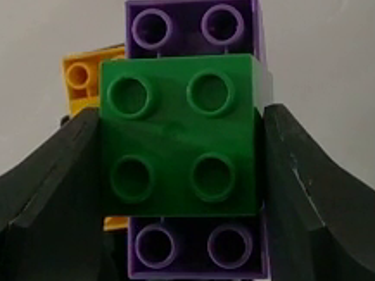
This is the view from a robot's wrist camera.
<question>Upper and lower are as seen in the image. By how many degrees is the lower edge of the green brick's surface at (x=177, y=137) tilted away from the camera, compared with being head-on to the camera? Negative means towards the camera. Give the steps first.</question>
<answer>Normal (right, down, forward): (-0.16, 0.12, -0.98)
Result: 6</answer>
